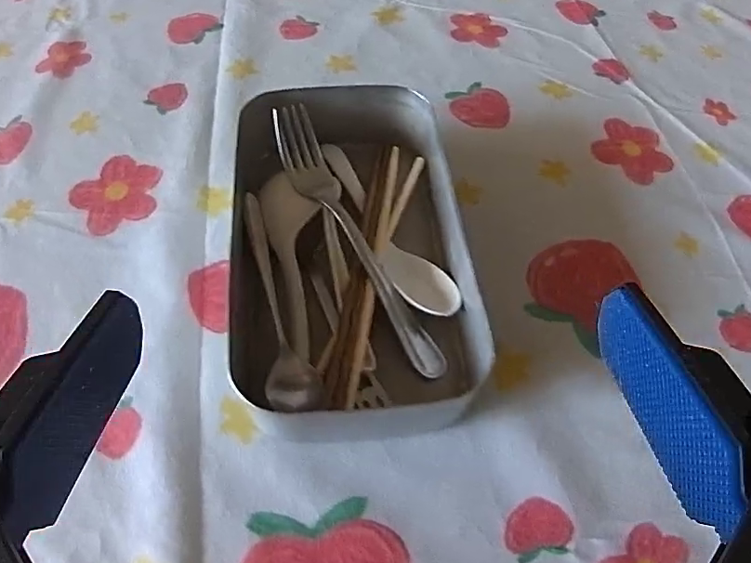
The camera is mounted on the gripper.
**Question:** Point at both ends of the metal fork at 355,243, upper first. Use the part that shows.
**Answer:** 272,108 and 441,376

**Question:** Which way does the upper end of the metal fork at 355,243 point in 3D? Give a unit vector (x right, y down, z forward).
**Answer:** [-0.51, -0.82, 0.27]

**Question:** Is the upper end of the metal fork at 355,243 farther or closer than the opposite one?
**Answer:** Farther.

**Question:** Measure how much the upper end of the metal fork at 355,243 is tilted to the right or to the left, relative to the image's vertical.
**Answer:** 32 degrees left.

